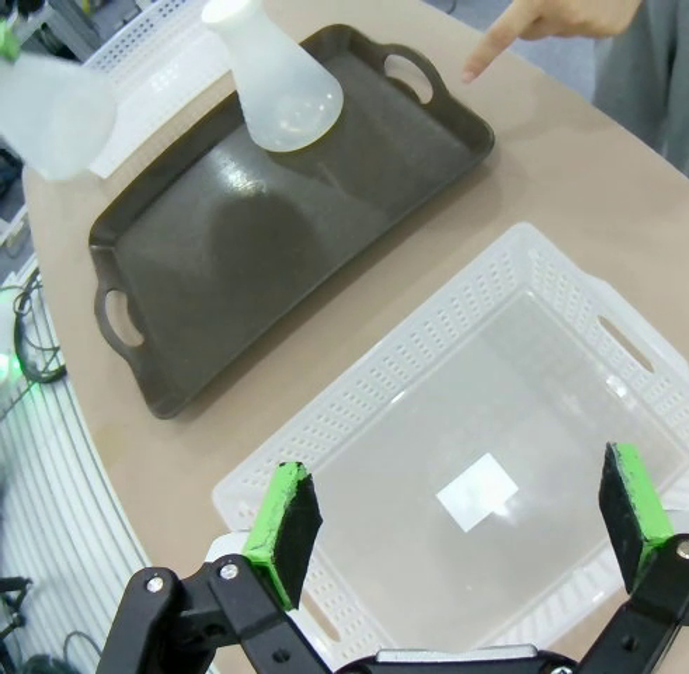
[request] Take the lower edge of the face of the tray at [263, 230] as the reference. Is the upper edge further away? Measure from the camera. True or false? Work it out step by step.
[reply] Normal (right, down, forward): x=-0.35, y=-0.29, z=-0.89
Result: true
